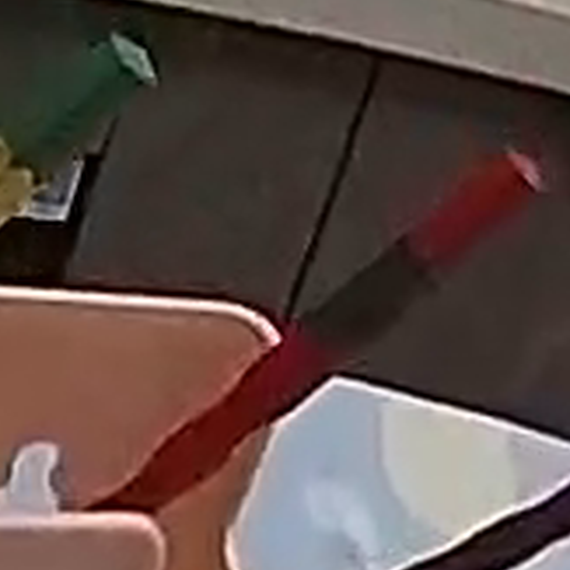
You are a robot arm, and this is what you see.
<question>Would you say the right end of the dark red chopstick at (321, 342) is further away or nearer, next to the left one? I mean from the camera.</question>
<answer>nearer</answer>
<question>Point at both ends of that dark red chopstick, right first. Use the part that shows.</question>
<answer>(533, 158) and (107, 526)</answer>
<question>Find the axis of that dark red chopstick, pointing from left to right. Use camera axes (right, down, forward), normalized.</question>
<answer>[0.74, -0.65, -0.17]</answer>
